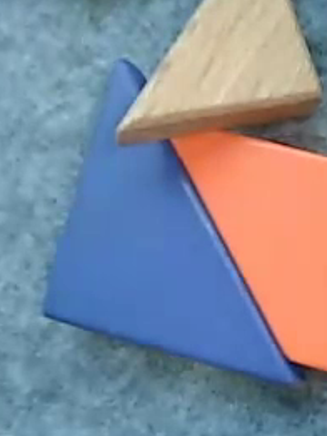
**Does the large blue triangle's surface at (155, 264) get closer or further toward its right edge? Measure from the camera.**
Closer

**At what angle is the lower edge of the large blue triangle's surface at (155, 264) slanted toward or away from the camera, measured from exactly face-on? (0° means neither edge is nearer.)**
Toward by 7°

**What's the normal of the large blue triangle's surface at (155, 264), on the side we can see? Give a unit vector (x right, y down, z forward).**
[-0.43, -0.17, -0.89]

